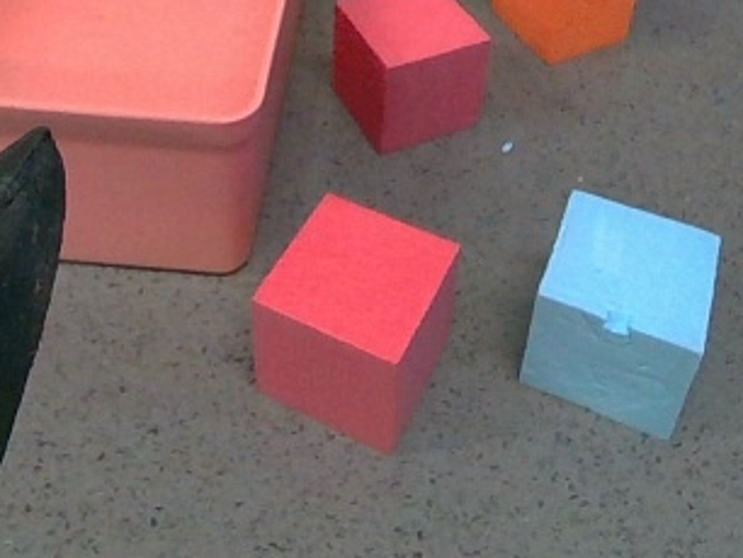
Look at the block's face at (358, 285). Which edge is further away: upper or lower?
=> Upper
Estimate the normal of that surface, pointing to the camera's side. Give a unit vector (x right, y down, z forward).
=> x=0.05, y=-0.61, z=-0.79
